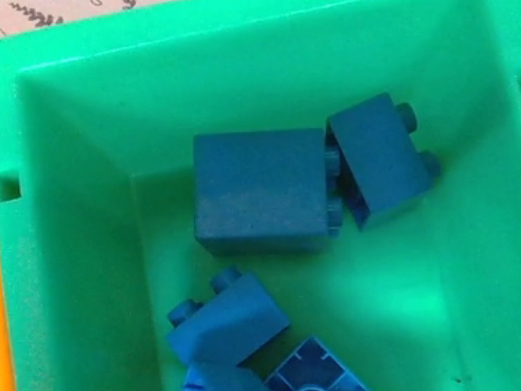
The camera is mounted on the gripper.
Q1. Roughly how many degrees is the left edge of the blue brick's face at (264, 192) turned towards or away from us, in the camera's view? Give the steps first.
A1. Normal (right, down, forward): x=-0.07, y=-0.23, z=-0.97
Result: 4 degrees away from us

